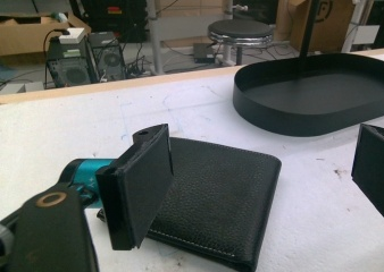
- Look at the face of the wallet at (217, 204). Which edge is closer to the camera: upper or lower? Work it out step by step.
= Normal (right, down, forward): x=-0.08, y=-0.80, z=-0.59
Result: Lower
